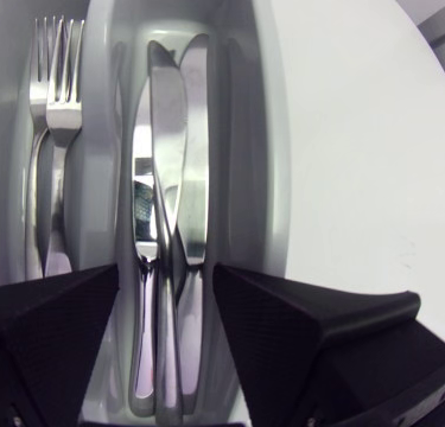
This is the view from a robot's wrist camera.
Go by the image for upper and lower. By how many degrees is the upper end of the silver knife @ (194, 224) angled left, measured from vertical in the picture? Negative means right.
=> -2
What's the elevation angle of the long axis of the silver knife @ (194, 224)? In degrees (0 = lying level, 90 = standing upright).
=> 1 degree
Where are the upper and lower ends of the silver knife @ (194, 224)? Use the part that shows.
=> (195, 34) and (184, 413)
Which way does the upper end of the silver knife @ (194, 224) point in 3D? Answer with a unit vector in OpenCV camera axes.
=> [0.02, -1.00, -0.02]
